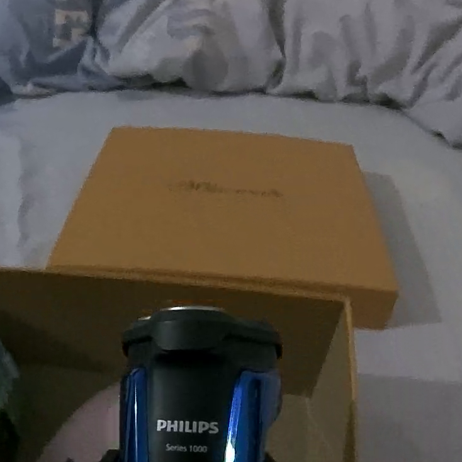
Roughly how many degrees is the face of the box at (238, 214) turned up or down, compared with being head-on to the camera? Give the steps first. Normal (right, down, forward): x=0.05, y=-0.77, z=-0.63
Result: 53 degrees up
